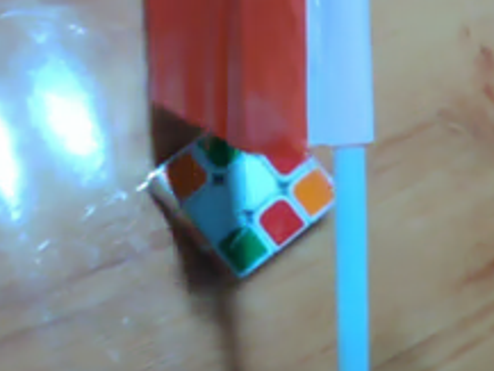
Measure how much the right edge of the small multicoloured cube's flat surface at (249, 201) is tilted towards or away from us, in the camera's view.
10° away from us.
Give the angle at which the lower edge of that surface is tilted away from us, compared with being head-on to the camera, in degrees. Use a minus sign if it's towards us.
-3
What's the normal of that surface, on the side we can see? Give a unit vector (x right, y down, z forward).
x=0.17, y=-0.07, z=-0.98
